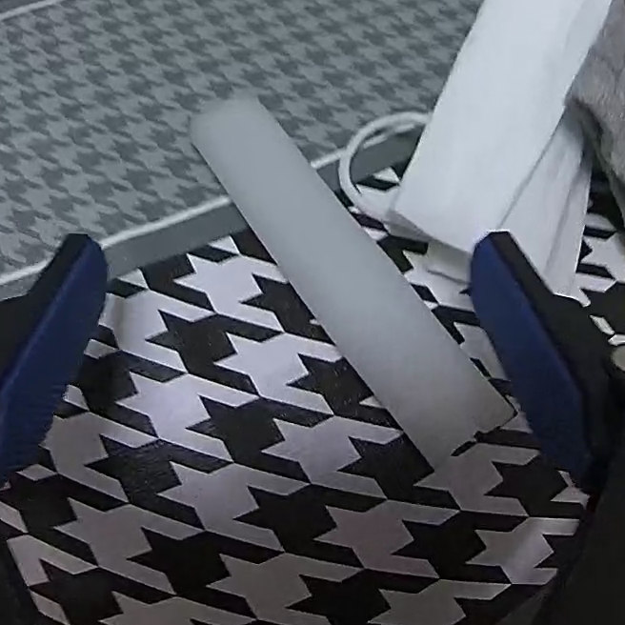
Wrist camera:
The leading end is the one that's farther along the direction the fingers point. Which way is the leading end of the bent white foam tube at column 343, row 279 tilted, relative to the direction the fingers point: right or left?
left
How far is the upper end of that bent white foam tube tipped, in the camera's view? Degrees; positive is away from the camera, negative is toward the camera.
13
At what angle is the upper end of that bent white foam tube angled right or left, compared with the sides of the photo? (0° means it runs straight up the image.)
38° left
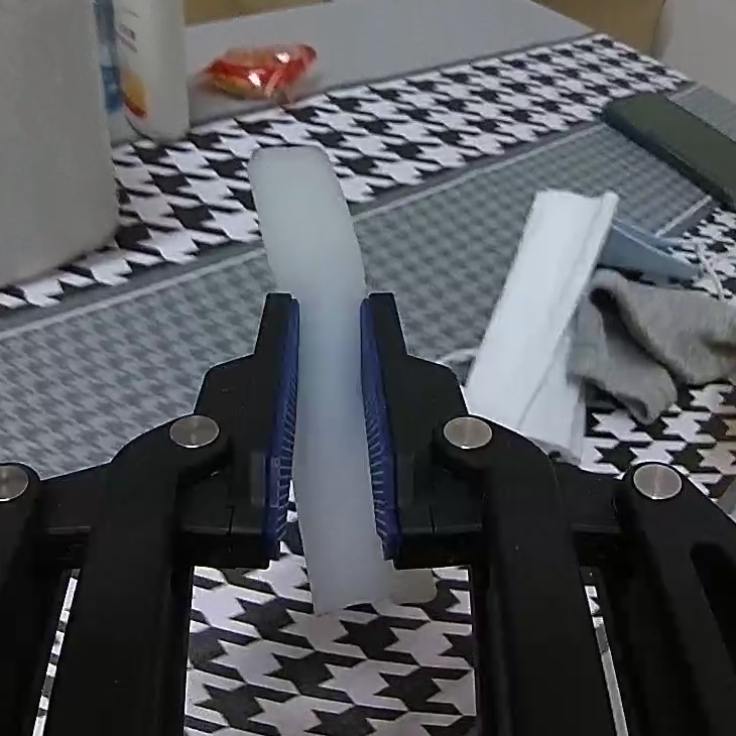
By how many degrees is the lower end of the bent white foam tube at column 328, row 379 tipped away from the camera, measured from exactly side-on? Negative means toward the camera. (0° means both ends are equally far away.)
-19
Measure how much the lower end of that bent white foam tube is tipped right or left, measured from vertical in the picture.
4° right
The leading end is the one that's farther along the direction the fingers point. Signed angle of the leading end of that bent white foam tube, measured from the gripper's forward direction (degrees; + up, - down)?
37
